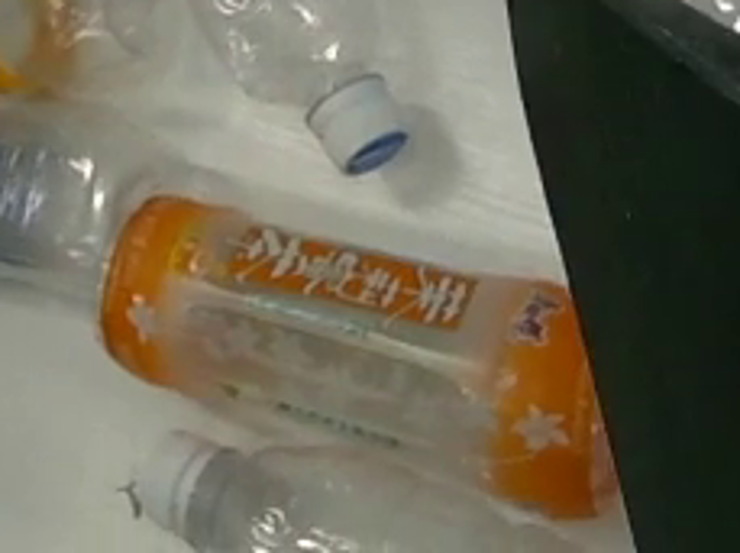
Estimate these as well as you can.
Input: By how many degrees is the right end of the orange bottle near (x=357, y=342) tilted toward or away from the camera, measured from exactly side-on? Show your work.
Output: Ends: right (x=624, y=432); left (x=111, y=259)
Axis, left to right (right, down, forward): [0.88, 0.23, -0.42]
Result: 26 deg toward the camera.
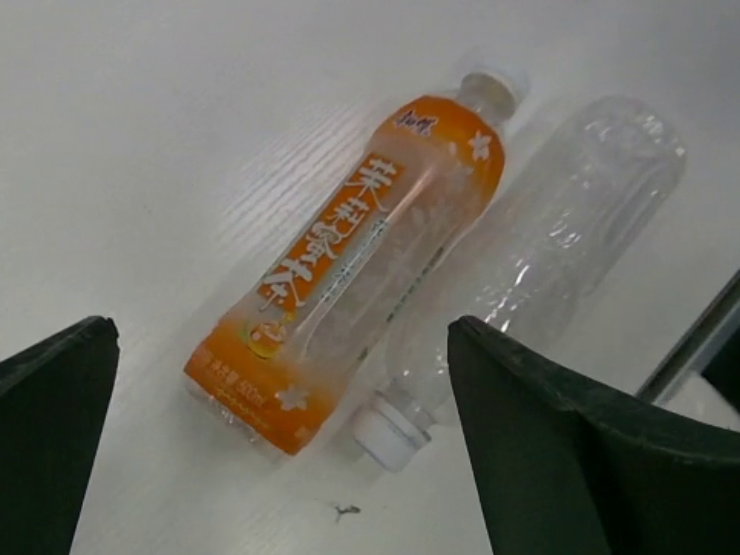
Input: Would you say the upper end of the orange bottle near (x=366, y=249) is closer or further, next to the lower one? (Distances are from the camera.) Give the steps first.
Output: Ends: upper (x=503, y=70); lower (x=236, y=420)
Axis, lower to upper (right, down, forward): [0.58, -0.78, 0.25]
Result: Further.
